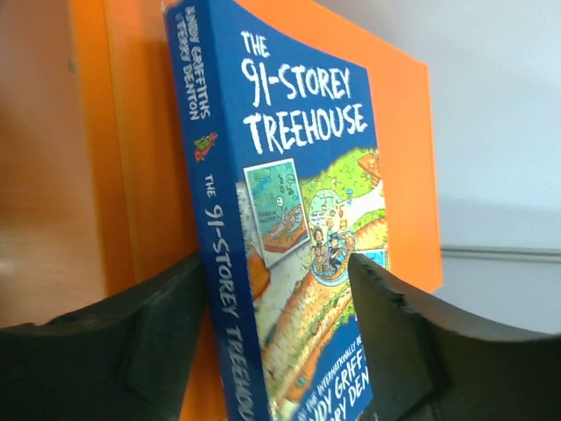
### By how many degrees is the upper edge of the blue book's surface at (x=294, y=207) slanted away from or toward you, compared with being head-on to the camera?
3 degrees away

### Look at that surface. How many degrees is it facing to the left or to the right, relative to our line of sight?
52 degrees right

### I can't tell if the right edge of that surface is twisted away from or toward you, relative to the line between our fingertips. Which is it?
Away

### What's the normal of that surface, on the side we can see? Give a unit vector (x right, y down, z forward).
(0.76, -0.03, -0.65)

